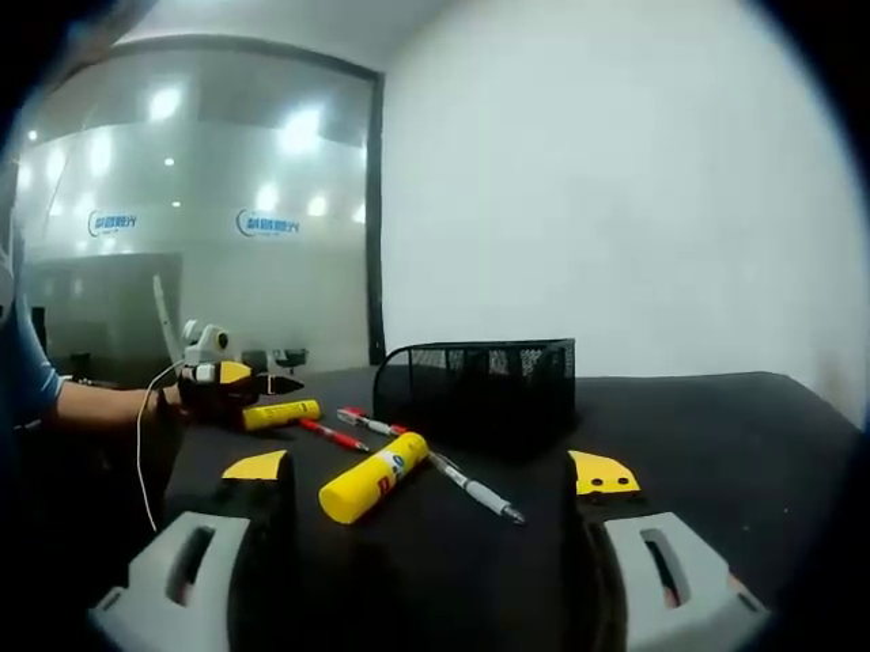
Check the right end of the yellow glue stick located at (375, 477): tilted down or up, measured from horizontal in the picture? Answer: up
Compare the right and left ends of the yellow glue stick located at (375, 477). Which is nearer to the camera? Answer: left
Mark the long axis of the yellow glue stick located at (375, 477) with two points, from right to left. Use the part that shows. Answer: (423, 438) and (326, 513)
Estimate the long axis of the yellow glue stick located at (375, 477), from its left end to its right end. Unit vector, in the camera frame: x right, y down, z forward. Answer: x=0.40, y=-0.03, z=0.92
